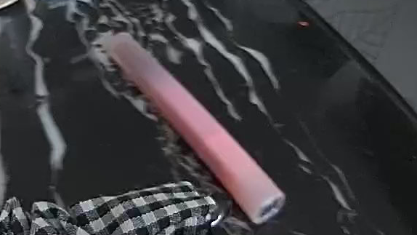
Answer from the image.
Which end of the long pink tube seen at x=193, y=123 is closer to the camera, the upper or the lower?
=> The lower end
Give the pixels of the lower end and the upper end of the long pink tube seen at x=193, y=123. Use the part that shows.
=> x=273, y=216 and x=110, y=34
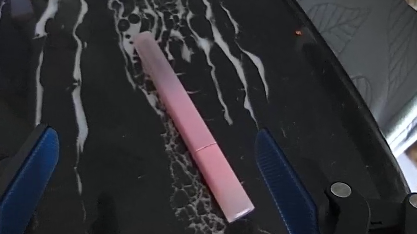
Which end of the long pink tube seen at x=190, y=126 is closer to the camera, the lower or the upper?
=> The lower end
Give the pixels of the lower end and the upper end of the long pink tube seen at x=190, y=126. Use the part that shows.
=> x=242, y=216 and x=139, y=34
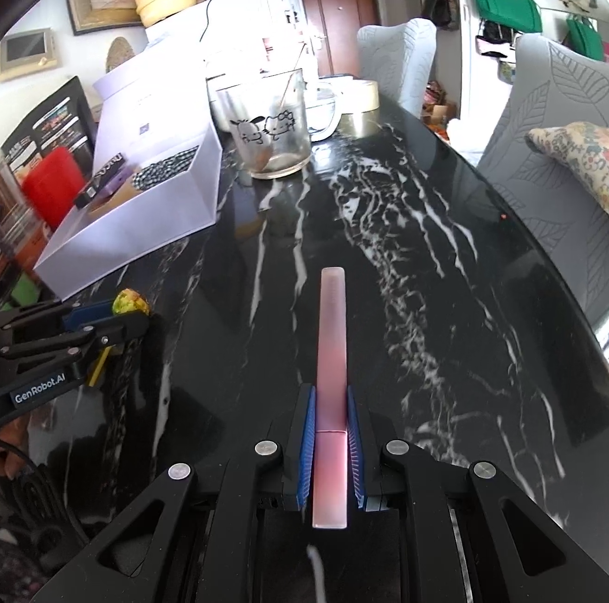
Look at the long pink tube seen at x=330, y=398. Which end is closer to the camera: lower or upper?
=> The lower end
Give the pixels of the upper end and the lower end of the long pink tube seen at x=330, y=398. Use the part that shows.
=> x=332, y=267 and x=328, y=528
